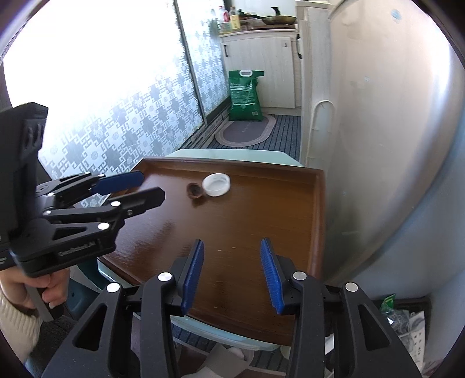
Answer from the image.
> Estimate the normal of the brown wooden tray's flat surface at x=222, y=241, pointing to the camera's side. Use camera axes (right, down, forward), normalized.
(-0.15, -0.70, -0.70)
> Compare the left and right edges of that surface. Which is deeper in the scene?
The left edge
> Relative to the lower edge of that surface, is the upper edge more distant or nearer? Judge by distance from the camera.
More distant
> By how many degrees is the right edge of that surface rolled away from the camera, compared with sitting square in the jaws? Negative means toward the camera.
-9
